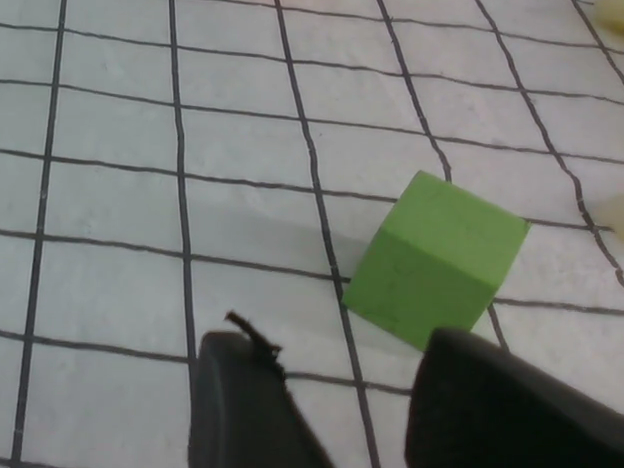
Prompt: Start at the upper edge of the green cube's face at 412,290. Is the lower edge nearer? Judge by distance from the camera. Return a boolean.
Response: False

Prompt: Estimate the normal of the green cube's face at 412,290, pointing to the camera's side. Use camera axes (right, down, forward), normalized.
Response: [-0.35, 0.53, -0.77]

